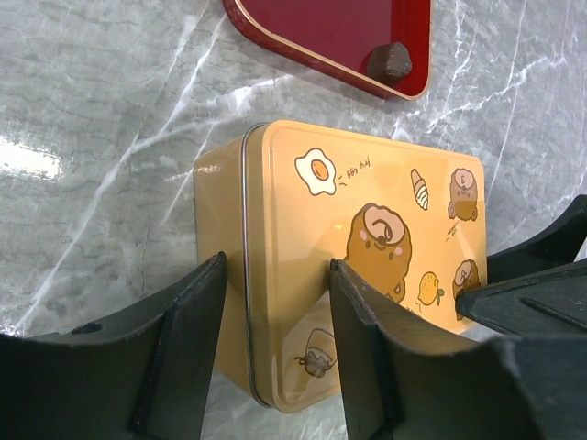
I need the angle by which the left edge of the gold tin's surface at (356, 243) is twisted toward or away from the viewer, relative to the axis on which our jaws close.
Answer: 39 degrees toward the viewer
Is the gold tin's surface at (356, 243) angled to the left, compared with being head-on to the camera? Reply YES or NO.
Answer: NO
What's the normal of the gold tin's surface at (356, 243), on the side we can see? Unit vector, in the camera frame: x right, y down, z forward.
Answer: [0.62, -0.01, -0.78]
